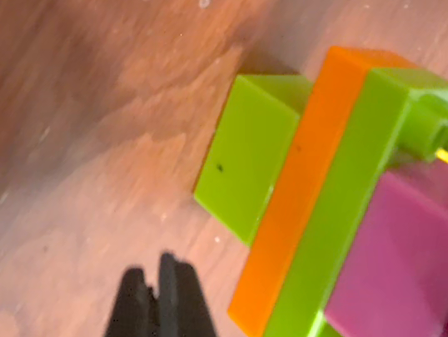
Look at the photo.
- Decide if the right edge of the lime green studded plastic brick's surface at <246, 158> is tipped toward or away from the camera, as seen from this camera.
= Toward.
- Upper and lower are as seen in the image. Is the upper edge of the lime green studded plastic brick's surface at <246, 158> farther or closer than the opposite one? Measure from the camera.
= Closer.
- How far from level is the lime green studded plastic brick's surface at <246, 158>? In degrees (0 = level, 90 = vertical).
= 82 degrees.
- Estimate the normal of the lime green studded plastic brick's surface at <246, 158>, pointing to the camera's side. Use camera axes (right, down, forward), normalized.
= (-0.53, 0.21, -0.82)
